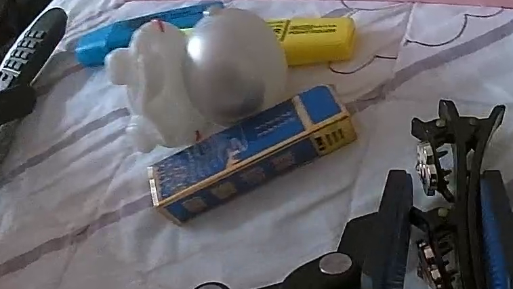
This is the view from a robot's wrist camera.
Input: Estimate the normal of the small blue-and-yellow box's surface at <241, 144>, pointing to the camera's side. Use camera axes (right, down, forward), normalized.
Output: [-0.34, -0.57, -0.75]
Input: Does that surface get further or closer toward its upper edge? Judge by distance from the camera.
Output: further
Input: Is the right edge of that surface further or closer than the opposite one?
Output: closer
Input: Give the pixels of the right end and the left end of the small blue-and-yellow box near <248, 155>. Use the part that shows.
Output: <345, 107> and <153, 203>
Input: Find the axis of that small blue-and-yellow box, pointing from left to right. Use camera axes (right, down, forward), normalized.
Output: [0.89, -0.44, -0.09]
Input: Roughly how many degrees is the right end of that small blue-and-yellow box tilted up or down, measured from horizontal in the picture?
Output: 27 deg up
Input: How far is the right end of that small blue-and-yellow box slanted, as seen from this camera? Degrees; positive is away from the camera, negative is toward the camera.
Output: -7
